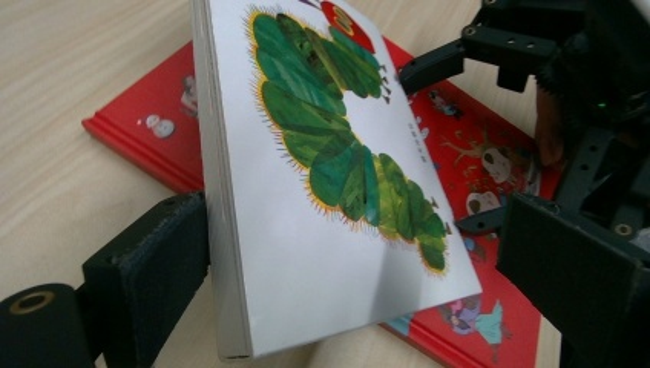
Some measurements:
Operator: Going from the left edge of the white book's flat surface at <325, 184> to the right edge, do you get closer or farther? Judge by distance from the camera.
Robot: farther
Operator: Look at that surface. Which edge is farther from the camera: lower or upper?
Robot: the upper edge
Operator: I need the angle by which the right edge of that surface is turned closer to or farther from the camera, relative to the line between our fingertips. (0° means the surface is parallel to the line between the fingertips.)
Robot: 39 degrees farther from the camera
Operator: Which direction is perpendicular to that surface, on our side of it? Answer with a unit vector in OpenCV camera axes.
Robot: (0.63, -0.41, -0.66)
